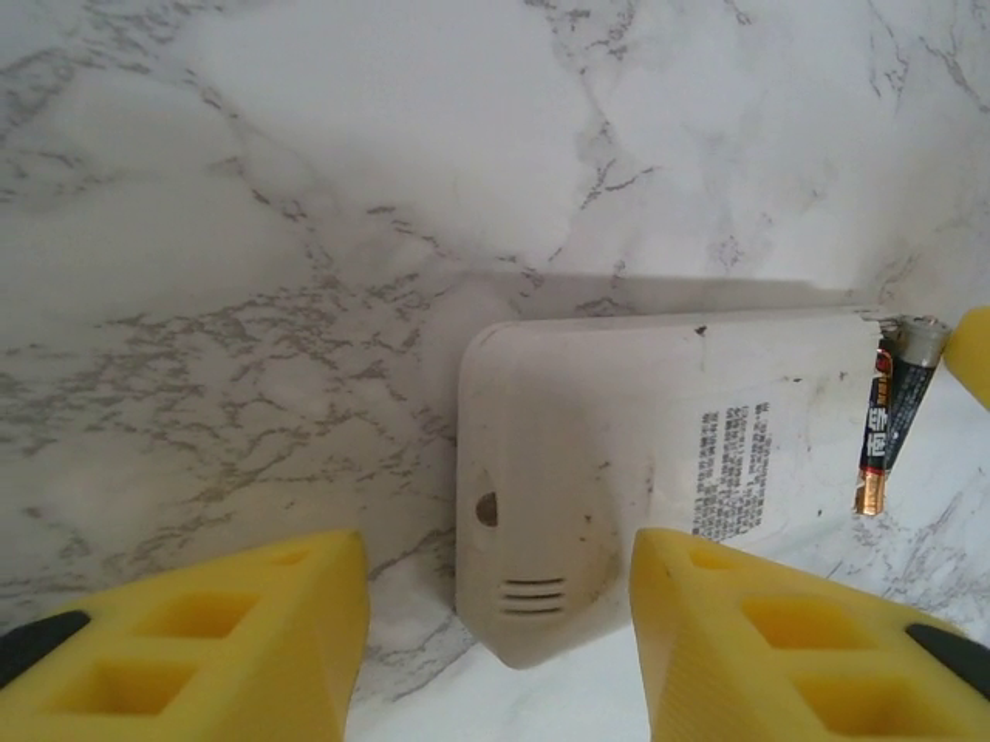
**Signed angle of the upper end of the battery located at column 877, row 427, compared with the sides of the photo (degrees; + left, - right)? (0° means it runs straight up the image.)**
-6

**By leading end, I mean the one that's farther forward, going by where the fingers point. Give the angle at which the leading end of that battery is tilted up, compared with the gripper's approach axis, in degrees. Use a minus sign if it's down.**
75

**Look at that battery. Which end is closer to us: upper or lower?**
the upper end

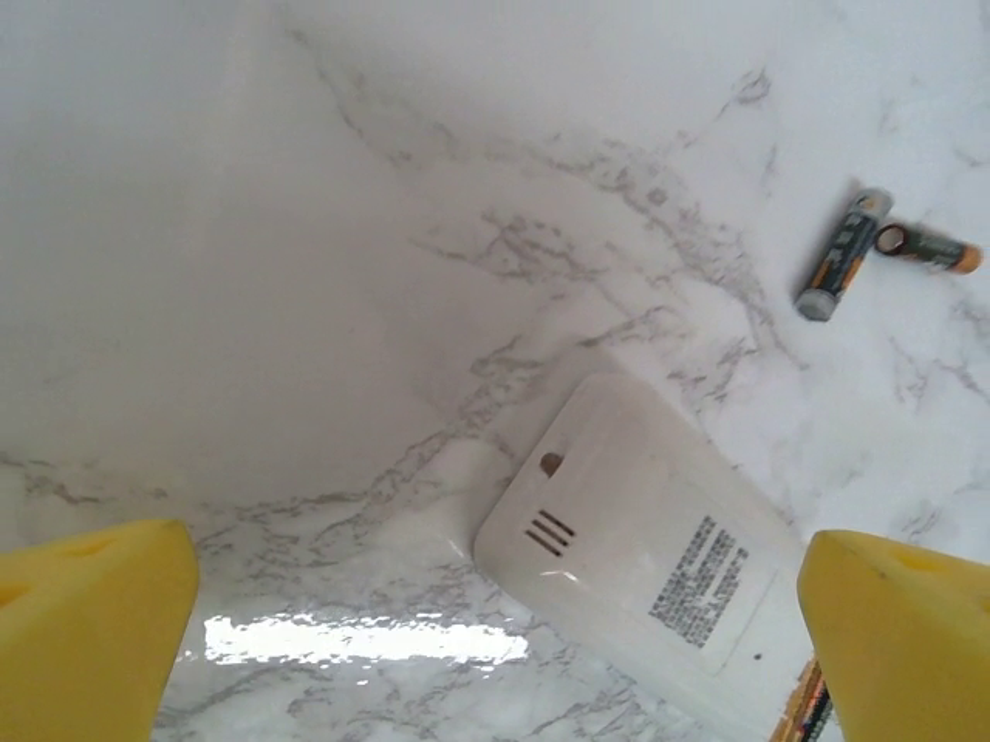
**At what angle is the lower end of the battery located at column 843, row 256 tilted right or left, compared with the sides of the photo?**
left by 27 deg

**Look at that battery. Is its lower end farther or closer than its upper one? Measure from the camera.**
closer

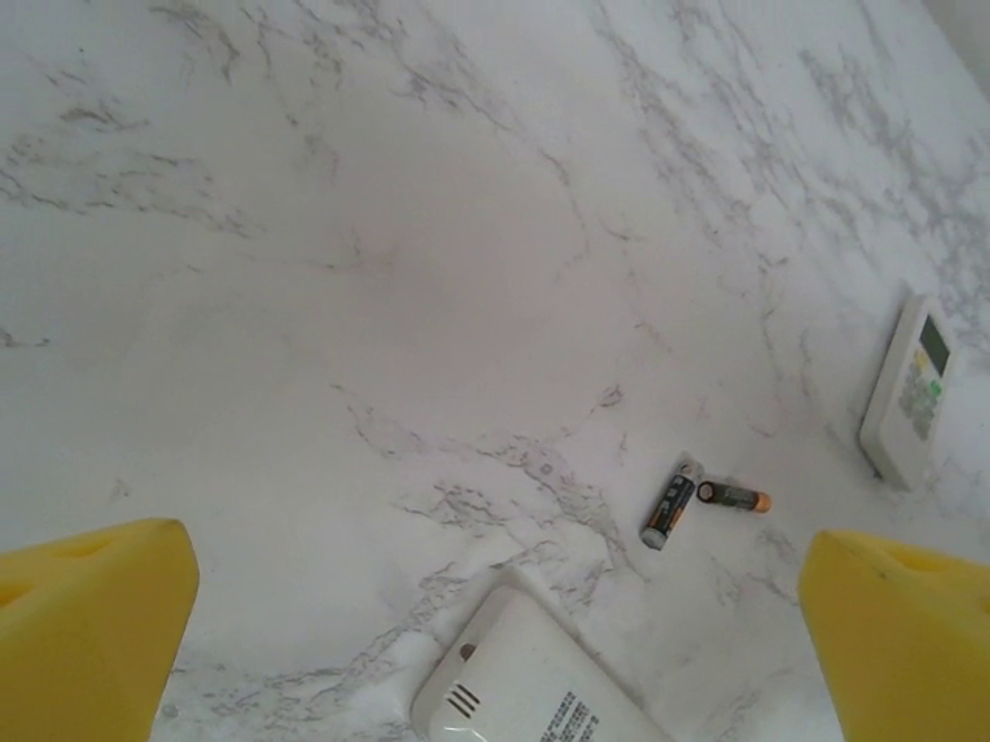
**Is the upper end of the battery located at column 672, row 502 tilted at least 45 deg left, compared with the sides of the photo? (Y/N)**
N

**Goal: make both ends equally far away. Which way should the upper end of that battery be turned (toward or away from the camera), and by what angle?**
turn it toward the camera by 27 deg

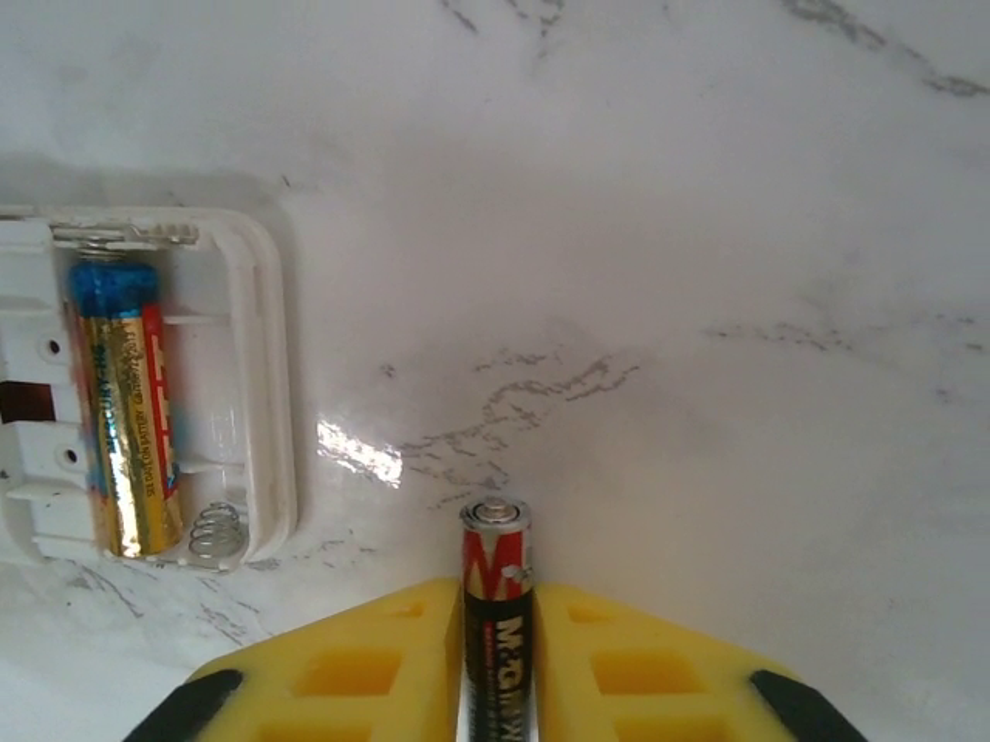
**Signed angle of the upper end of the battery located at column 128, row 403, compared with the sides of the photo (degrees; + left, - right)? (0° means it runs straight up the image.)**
5

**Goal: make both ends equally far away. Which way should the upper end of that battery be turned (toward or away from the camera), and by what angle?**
turn it away from the camera by 14 deg

